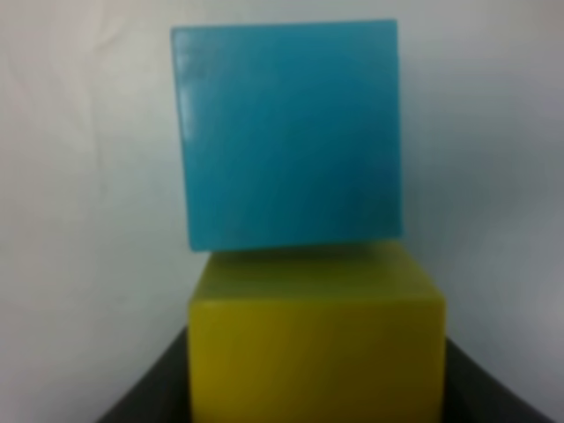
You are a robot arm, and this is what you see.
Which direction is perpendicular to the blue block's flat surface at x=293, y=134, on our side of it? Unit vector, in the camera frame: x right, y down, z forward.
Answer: (0.07, 0.16, -0.98)
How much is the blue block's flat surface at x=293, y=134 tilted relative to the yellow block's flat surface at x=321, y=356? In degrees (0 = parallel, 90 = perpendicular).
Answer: 3°
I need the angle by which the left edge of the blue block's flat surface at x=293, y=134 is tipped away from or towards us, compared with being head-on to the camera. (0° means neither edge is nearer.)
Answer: towards us by 6°
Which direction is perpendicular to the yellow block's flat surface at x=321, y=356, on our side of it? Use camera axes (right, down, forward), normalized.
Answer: (0.03, 0.16, -0.99)
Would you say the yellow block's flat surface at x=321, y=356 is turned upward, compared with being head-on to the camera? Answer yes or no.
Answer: no
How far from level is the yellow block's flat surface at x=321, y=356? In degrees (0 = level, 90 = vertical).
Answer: 4°
